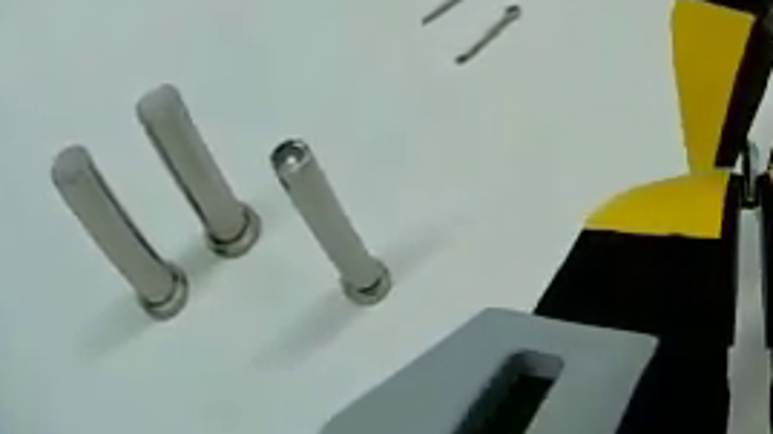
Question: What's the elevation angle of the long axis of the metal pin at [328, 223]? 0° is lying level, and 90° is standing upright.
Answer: 89°.

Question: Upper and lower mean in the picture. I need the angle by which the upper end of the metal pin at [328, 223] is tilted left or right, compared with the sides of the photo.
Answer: Left by 31°.

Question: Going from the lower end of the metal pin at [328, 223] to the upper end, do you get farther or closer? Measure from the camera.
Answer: Closer.

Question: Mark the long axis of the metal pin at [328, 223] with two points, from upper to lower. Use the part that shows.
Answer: [284, 142] and [379, 299]

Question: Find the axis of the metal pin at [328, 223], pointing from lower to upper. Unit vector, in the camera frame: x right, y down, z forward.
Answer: (-0.30, -0.62, -0.73)

